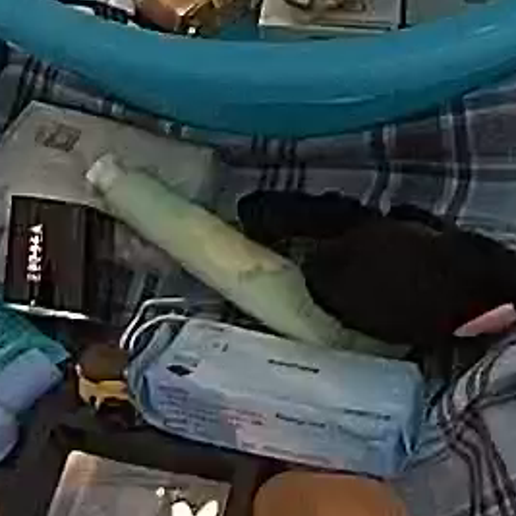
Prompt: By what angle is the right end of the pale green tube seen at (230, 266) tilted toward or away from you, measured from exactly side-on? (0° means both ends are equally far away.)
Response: toward by 14 degrees

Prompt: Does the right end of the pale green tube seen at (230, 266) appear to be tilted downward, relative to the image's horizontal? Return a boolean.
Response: true

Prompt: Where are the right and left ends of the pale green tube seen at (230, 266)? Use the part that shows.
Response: (374, 362) and (92, 160)

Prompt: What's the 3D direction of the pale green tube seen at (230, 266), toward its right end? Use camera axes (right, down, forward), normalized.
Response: x=0.78, y=0.59, z=-0.22

